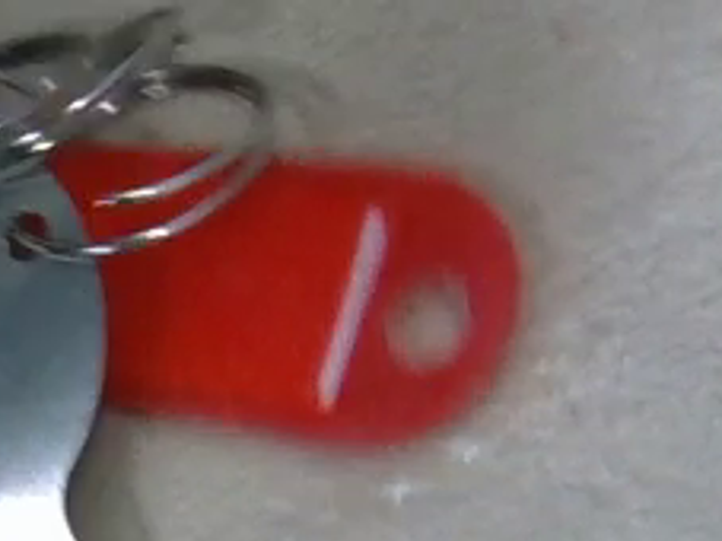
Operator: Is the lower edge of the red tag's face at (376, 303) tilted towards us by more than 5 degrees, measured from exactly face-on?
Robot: yes
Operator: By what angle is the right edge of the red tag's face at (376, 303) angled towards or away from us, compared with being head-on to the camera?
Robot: towards by 13 degrees
